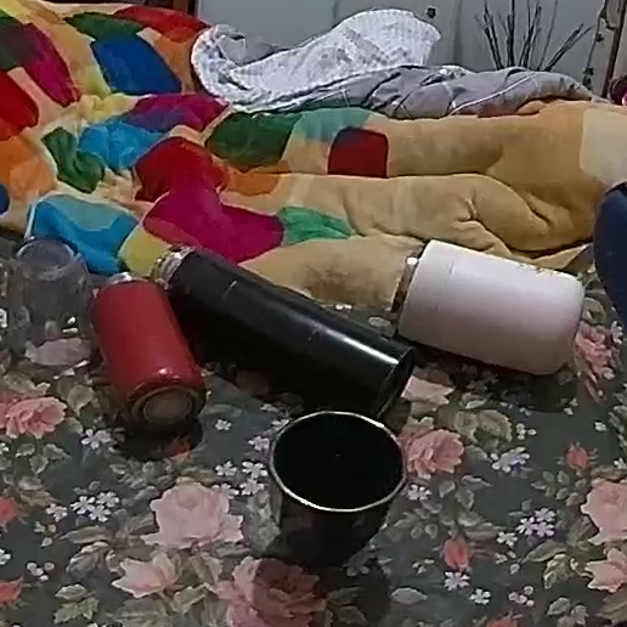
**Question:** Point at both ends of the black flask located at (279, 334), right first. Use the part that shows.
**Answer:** (401, 394) and (160, 268)

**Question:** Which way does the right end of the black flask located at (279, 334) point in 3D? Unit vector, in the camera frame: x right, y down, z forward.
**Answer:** (0.83, 0.42, -0.36)

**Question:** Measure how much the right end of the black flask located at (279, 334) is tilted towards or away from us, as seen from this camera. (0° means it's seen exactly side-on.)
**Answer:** Towards us by 23 deg.

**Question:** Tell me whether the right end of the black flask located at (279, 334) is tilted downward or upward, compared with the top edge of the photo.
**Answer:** Downward.

